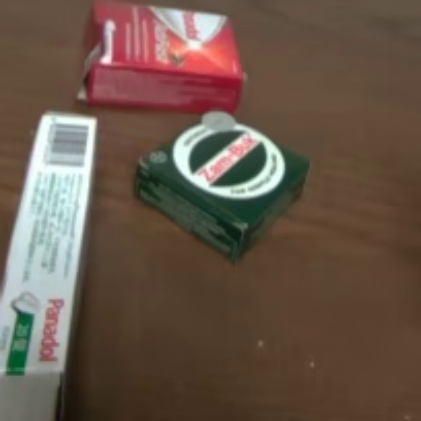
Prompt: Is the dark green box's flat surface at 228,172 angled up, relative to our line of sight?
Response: yes

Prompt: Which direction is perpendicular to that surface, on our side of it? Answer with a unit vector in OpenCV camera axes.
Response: [0.15, -0.64, -0.75]

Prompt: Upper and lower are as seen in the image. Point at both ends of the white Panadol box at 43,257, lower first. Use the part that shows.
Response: 16,420 and 67,114

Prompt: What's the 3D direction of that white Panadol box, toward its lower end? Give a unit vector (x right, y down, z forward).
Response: [0.08, 0.72, -0.69]

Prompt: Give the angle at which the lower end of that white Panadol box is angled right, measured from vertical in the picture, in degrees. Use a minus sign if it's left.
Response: -10

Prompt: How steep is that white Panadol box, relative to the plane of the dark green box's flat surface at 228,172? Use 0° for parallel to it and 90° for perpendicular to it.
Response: 4°

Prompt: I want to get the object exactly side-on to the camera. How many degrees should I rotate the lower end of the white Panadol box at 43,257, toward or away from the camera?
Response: turn it 42° away from the camera

